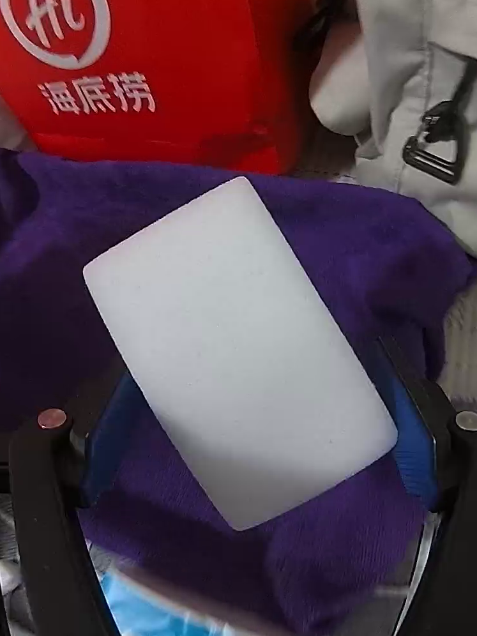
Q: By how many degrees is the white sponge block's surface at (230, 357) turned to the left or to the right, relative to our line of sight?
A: 7° to the left
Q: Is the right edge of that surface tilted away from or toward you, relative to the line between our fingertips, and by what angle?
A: 3° toward me
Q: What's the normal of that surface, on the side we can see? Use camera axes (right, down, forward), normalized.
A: [-0.10, -0.08, -0.99]
